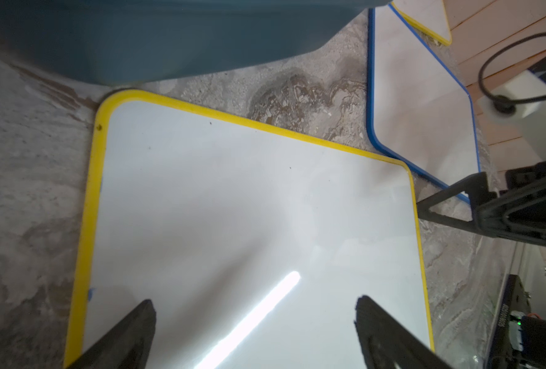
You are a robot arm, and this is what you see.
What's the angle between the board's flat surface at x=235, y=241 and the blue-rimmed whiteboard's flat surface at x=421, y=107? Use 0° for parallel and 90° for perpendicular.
0°
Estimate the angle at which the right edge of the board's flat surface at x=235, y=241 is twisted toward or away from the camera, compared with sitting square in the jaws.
28° away
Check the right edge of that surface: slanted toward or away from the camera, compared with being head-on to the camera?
away
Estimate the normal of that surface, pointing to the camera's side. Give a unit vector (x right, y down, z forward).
x=0.54, y=-0.17, z=-0.83
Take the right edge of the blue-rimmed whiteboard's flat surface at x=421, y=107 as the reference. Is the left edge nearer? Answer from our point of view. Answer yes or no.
yes
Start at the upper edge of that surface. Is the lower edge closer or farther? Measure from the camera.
closer
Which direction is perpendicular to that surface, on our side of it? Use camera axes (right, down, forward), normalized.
x=0.54, y=-0.17, z=-0.83
